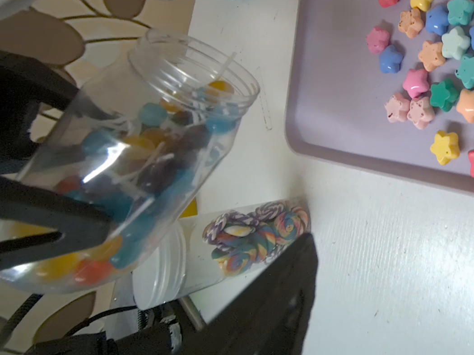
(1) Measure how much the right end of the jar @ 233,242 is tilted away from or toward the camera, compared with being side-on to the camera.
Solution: away by 22°
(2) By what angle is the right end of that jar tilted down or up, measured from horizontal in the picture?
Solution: up by 21°
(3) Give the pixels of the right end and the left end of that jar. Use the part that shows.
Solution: 308,213 and 132,281
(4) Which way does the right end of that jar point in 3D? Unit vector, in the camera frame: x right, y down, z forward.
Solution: (0.91, -0.14, 0.39)
